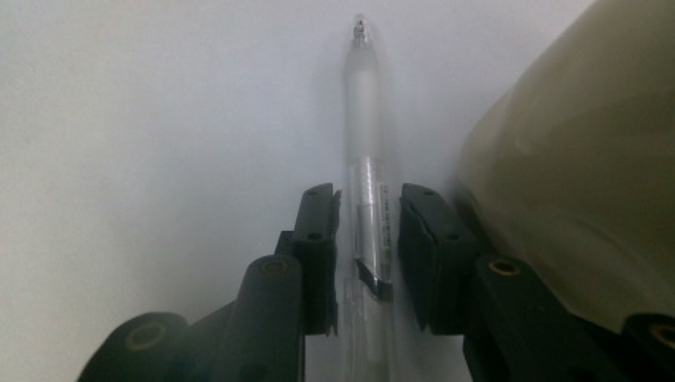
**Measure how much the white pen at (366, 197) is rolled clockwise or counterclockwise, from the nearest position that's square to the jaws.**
1° counterclockwise

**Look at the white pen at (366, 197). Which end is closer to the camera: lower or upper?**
The lower end

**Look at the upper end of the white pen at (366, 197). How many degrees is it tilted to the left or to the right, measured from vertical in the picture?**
2° to the left

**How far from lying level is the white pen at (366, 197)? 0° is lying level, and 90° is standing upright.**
6°

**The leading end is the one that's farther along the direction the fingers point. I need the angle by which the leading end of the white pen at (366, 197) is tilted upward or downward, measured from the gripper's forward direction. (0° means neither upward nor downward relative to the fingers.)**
54° upward

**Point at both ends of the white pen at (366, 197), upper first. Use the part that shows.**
(359, 18) and (373, 381)

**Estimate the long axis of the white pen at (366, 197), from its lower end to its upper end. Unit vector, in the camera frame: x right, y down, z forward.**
x=-0.01, y=-0.95, z=0.30

